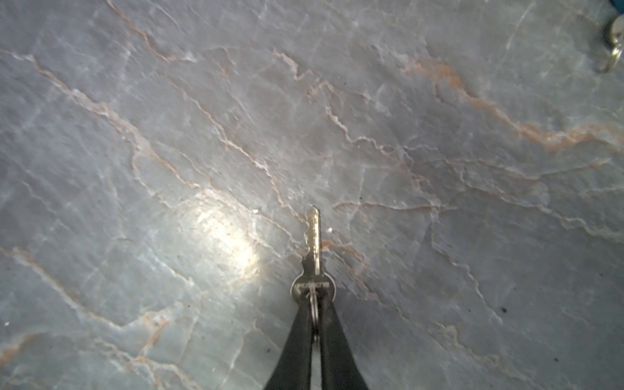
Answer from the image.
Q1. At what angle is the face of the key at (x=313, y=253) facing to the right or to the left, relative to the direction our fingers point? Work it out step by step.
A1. Normal (right, down, forward): [-0.03, 0.04, -1.00]
Fingers: [0.00, -0.48, 0.88]
Result: to the left by 1 degree

